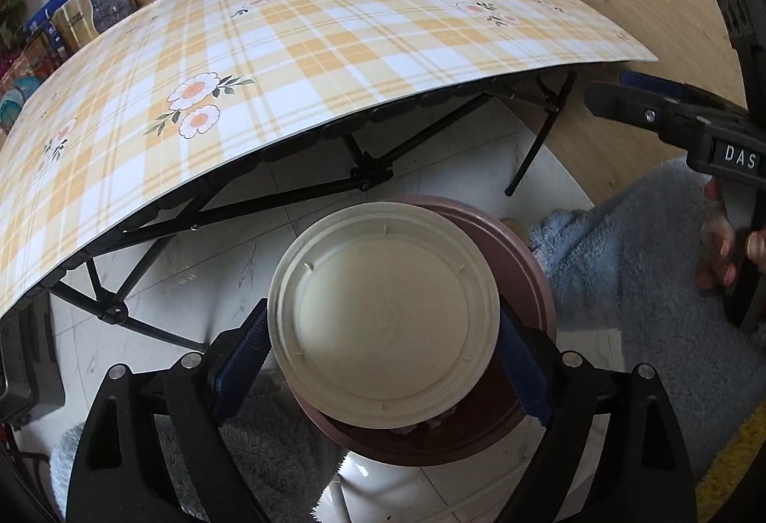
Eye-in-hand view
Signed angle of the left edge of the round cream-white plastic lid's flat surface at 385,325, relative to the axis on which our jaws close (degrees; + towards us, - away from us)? -4
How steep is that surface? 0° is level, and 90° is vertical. 8°
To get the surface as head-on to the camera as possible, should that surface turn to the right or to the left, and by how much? turn it right by 2°
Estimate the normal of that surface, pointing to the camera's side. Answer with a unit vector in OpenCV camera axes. [-0.04, -0.26, -0.97]
